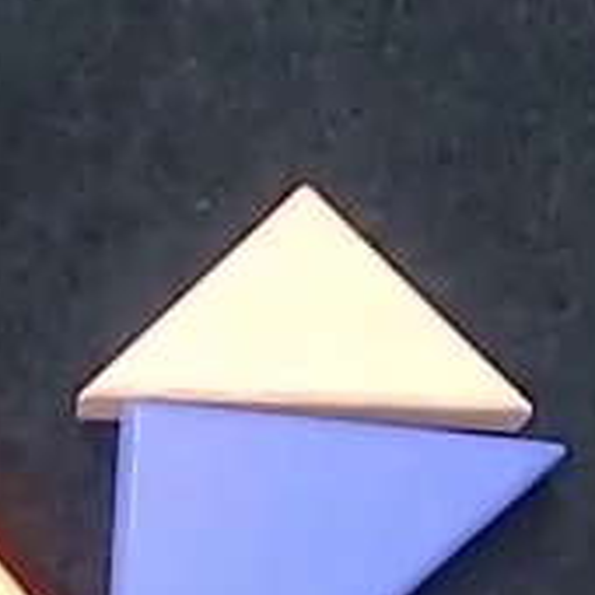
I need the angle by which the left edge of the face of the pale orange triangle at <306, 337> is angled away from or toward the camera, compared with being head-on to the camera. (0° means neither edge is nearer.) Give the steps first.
Normal (right, down, forward): (0.12, -0.38, -0.92)
Result: Toward the camera by 8°.
